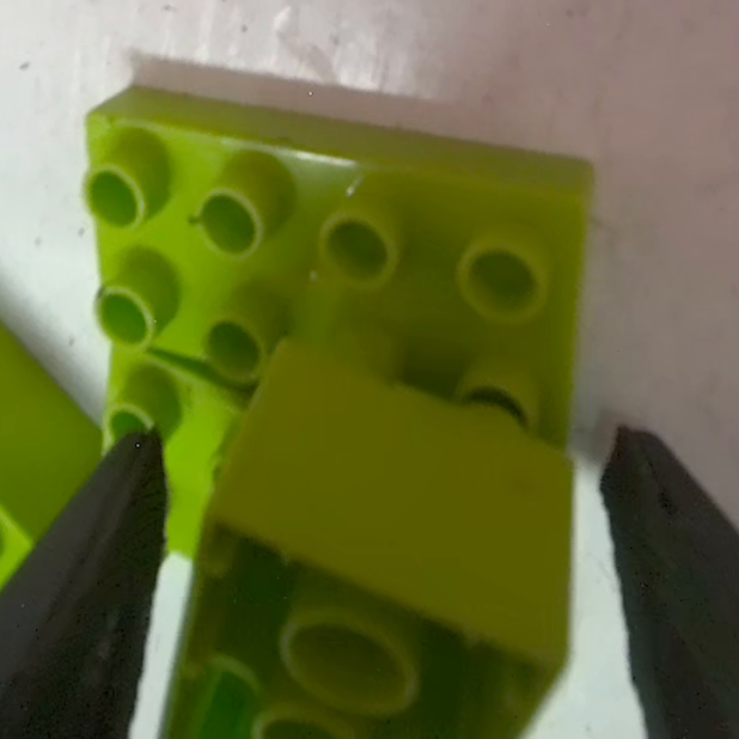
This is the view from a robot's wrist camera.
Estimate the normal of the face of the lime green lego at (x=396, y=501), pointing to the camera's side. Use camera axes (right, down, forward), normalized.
(0.16, -0.50, -0.85)
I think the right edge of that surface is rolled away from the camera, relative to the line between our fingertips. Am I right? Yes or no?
yes
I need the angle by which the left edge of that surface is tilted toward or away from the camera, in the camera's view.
toward by 12°
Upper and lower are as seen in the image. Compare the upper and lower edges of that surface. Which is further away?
upper
